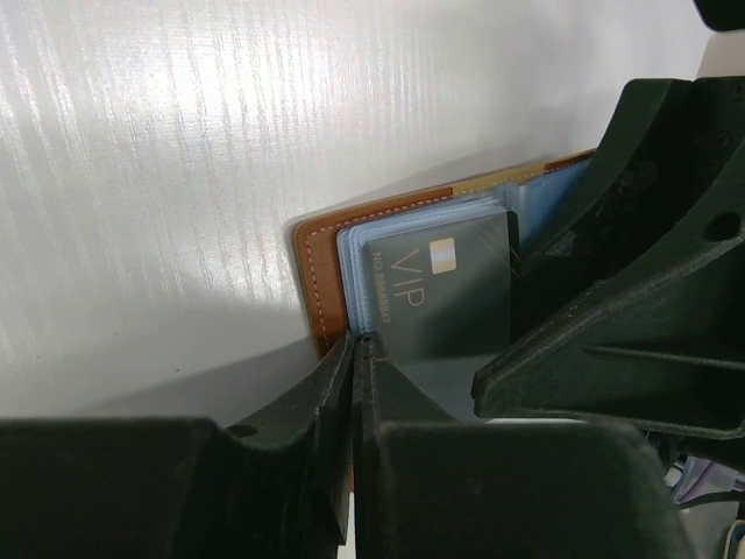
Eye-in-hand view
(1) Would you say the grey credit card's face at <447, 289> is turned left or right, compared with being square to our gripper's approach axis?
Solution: Right.
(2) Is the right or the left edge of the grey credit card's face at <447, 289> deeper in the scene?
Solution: Right.
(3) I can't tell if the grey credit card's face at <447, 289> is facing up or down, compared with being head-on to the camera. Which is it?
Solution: Down.
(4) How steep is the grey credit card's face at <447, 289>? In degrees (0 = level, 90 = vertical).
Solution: 15°.
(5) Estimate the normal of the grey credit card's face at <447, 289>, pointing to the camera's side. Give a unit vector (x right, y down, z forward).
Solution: [0.40, 0.25, -0.88]
